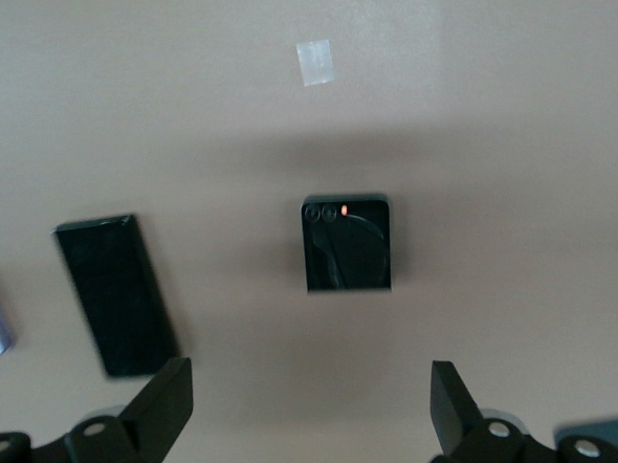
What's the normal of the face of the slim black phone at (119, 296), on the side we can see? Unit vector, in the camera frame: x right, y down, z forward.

[-0.09, 0.33, -0.94]

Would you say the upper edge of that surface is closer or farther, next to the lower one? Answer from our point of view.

Closer

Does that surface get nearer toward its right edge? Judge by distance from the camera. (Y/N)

Y

